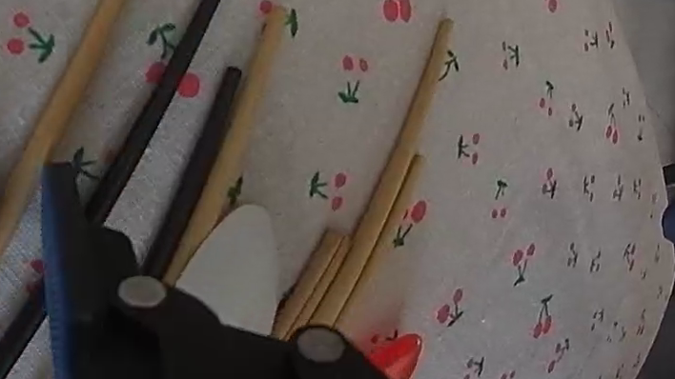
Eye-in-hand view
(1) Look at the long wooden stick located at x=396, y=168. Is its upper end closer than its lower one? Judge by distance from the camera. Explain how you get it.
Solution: Ends: upper x=447, y=18; lower x=327, y=310
Axis, lower to upper (right, down, forward): x=0.41, y=-0.88, z=0.24
Result: No.
